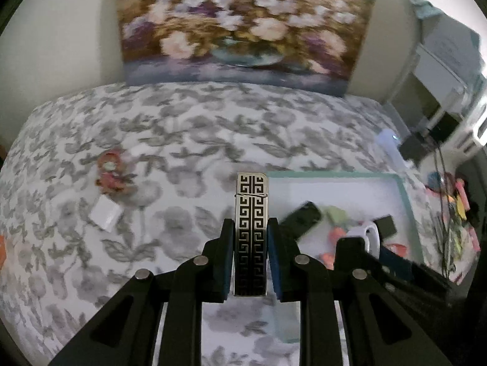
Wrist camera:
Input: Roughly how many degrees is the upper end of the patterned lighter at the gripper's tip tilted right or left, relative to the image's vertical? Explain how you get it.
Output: Ends: upper [254, 172]; lower [247, 296]
Result: 4 degrees right
